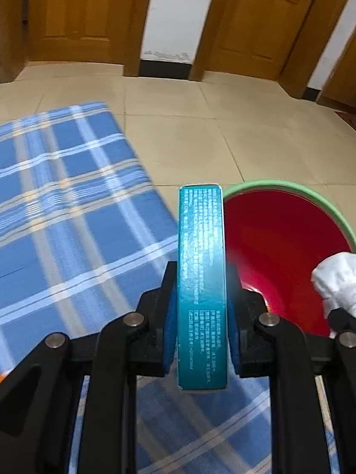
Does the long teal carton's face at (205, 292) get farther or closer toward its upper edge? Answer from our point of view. Farther
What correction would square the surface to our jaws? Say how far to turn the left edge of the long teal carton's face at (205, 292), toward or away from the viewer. Turn it away from the viewer by 1 degree
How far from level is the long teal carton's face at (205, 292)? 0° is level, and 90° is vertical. 16 degrees
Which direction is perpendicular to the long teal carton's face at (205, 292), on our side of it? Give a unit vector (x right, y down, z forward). (-0.06, -0.37, -0.93)
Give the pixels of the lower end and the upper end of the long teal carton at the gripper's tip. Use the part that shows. (203, 390) and (202, 184)
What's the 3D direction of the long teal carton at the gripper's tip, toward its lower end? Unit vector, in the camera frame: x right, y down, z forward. (-0.03, 0.93, -0.37)
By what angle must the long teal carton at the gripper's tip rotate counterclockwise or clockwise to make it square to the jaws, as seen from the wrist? Turn it CW by 1 degree
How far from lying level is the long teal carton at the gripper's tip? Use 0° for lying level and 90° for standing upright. 11 degrees
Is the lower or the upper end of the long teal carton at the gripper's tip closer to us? Lower
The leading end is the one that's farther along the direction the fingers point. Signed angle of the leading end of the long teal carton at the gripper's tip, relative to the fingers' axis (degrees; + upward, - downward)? 46
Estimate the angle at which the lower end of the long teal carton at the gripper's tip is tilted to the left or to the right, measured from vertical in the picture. 0 degrees
